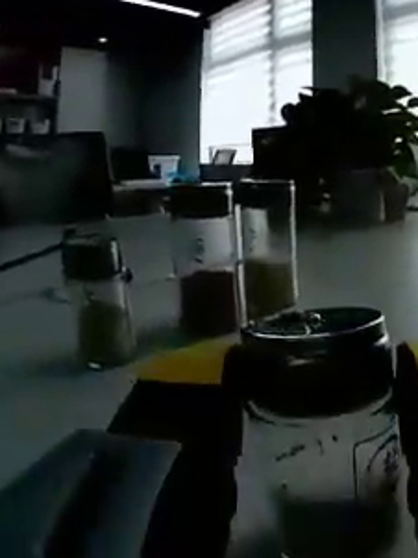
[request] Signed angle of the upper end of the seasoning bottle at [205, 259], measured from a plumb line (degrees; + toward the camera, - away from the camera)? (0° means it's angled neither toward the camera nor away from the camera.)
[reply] 0
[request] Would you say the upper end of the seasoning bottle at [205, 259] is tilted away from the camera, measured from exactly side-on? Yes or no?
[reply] no
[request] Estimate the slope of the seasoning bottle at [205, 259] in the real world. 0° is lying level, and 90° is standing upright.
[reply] 87°
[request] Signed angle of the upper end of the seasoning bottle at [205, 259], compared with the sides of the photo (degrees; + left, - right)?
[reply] 7
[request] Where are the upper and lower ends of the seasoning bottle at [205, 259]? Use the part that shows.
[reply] [197, 184] and [216, 335]
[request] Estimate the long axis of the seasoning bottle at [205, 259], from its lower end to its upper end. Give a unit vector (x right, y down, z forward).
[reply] [-0.12, -0.95, -0.28]
